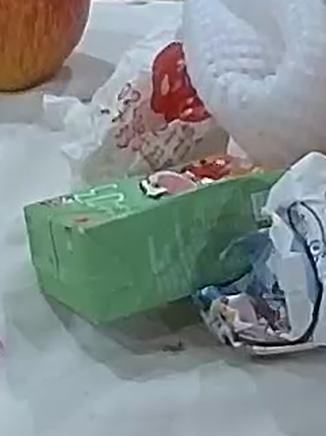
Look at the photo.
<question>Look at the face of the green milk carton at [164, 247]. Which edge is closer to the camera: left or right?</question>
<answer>left</answer>
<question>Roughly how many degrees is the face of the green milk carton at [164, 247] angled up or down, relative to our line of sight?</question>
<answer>7° down</answer>
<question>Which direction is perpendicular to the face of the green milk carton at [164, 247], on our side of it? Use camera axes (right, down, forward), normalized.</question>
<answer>(0.49, 0.07, -0.87)</answer>
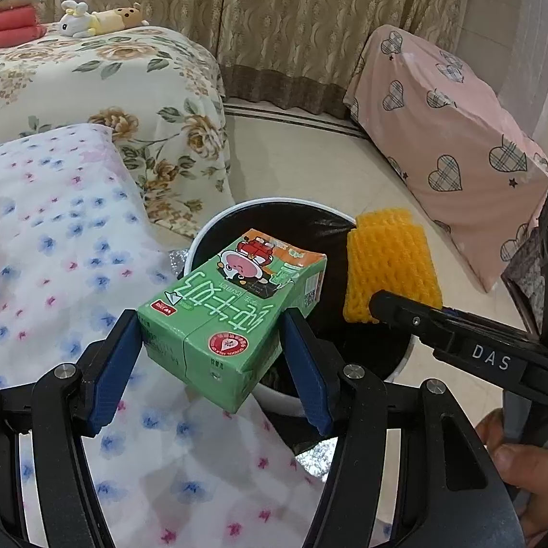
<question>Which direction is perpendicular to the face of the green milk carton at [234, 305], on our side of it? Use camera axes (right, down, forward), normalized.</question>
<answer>(0.18, -0.77, -0.61)</answer>
